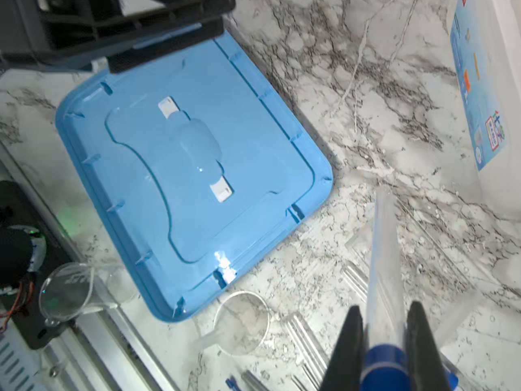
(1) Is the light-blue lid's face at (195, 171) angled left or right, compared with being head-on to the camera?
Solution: Left
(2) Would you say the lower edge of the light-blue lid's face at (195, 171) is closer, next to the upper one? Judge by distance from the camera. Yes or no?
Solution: Yes
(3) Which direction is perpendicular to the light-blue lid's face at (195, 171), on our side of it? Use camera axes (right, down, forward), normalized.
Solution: [-0.40, -0.18, -0.90]
